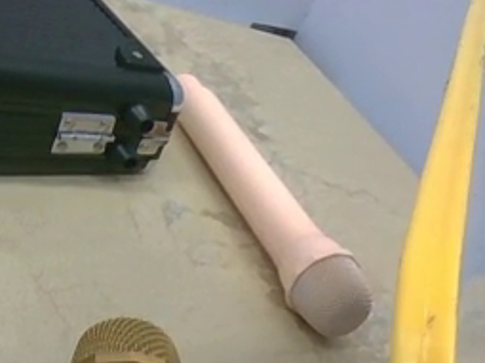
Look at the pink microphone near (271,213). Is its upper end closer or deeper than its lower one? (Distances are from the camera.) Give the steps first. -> Ends: upper (174,79); lower (355,329)
Axis, lower to upper (right, down, forward): (-0.39, -0.55, 0.74)
Result: Deeper.
